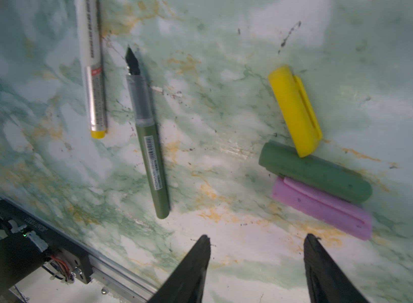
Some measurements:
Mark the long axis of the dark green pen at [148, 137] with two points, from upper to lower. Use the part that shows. [129, 46] and [165, 217]
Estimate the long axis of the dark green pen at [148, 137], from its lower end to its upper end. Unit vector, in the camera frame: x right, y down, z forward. (-0.07, -0.91, -0.40)
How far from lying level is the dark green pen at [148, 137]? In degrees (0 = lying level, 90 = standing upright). 0°
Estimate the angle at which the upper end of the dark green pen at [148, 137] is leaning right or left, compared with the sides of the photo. left by 12°
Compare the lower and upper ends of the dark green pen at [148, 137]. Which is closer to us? the upper end
